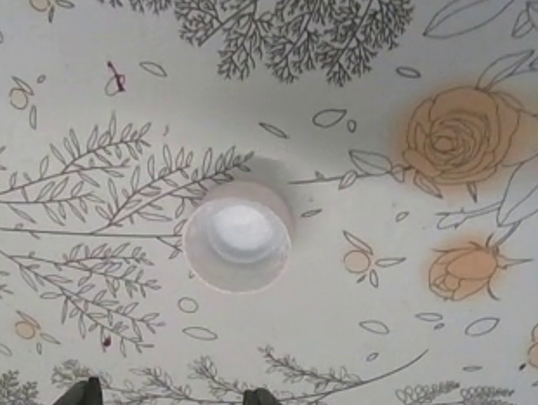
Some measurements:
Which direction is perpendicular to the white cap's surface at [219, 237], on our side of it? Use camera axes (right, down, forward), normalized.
[-0.13, 0.18, -0.98]
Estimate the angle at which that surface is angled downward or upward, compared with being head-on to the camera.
13 deg down
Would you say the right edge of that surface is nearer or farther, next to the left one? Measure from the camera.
nearer
